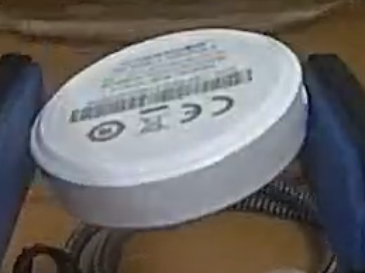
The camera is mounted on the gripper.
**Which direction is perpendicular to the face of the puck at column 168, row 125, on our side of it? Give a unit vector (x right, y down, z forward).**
(-0.21, -0.78, -0.59)

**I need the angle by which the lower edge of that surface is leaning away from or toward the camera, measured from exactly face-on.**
53 degrees toward.

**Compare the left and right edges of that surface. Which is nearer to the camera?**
Right.

